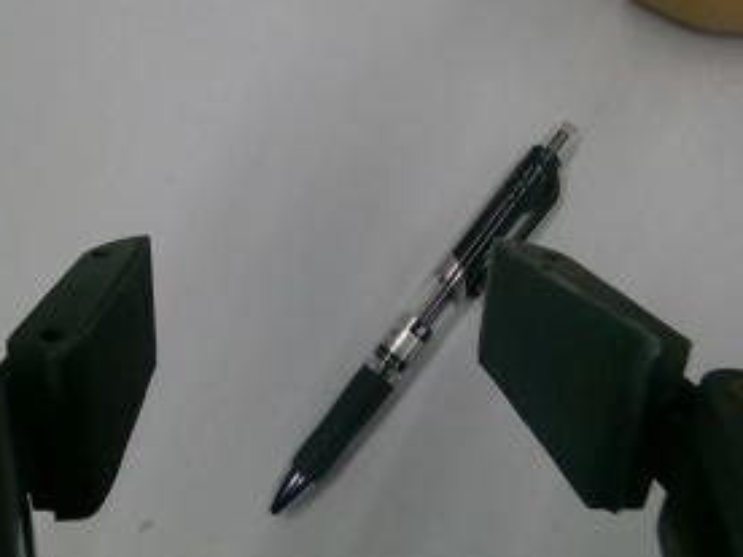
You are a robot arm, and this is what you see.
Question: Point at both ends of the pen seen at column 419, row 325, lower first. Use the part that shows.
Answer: column 271, row 510 and column 575, row 129

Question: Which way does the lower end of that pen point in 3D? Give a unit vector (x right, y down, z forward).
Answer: (-0.62, 0.78, -0.10)

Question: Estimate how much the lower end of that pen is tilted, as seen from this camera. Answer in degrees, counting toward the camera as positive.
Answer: 6

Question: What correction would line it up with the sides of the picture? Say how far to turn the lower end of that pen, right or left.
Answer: Turn it 39° right

